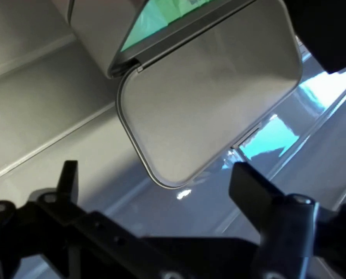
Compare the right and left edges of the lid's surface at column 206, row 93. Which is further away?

the right edge

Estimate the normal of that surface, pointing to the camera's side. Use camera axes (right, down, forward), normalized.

(0.62, 0.01, -0.79)

